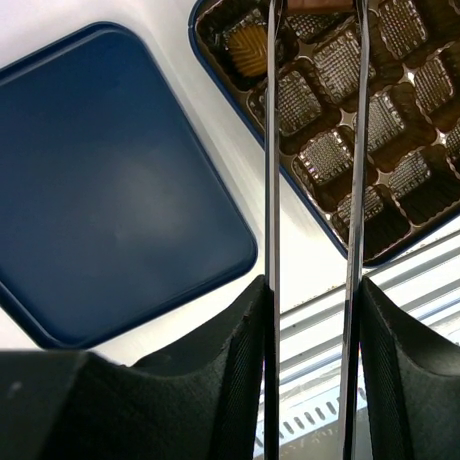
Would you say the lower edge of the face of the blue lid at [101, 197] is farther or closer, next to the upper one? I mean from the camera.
Farther.
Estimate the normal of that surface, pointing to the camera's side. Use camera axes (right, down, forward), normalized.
[-0.07, 0.35, -0.93]
